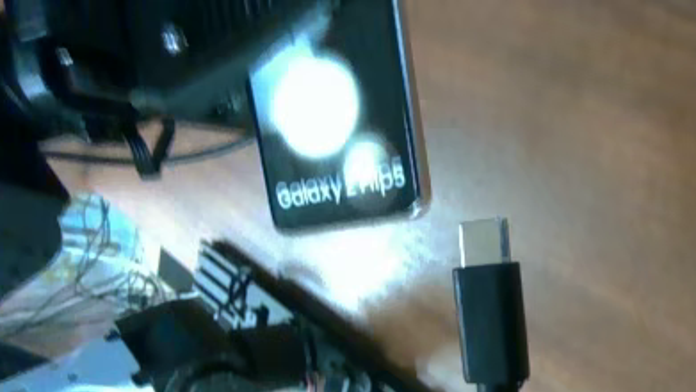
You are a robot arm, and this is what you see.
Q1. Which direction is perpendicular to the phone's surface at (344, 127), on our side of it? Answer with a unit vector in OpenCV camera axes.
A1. x=-0.60, y=-0.01, z=-0.80

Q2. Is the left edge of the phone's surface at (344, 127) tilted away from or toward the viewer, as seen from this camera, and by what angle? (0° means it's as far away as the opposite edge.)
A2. Away from the viewer by 37 degrees

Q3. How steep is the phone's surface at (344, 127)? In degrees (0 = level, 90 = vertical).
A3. 13 degrees

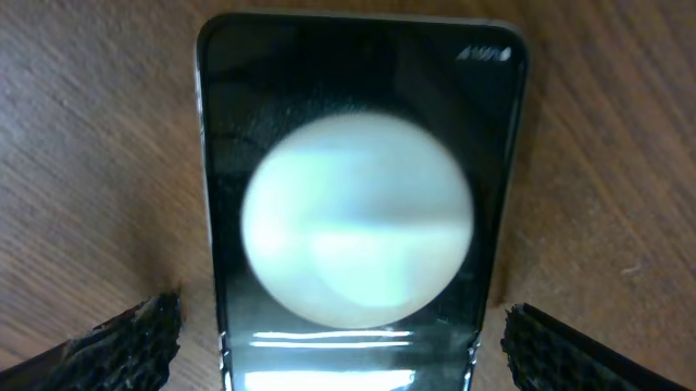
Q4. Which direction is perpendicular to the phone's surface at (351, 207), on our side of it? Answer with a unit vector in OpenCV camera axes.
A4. x=0.06, y=0.26, z=-0.96

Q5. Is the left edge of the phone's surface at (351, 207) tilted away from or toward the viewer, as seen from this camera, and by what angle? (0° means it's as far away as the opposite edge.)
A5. Toward the viewer by 4 degrees

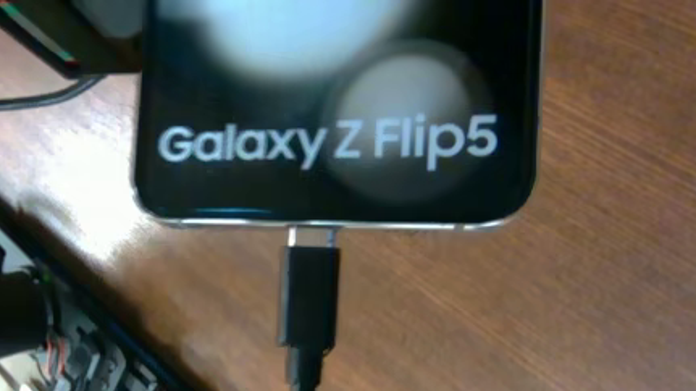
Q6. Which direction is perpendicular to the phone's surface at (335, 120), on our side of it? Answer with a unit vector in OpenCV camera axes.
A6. x=-0.05, y=-0.23, z=-0.97

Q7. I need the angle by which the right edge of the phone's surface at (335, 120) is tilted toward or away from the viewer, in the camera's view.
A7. Toward the viewer by 5 degrees

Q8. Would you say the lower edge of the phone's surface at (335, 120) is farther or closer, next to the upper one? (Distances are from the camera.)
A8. Closer

